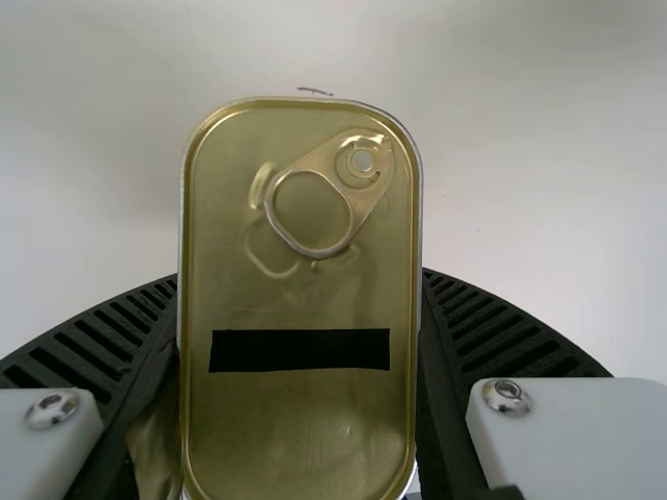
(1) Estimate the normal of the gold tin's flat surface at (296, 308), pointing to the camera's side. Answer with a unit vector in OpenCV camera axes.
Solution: x=0.09, y=0.00, z=-1.00
